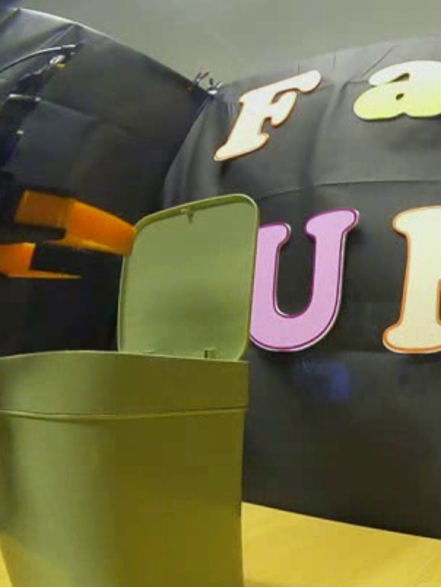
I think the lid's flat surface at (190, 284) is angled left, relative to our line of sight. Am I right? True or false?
True
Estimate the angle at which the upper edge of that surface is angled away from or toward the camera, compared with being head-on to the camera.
12 deg away from the camera
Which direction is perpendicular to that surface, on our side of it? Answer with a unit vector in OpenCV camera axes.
[-0.62, -0.14, -0.77]
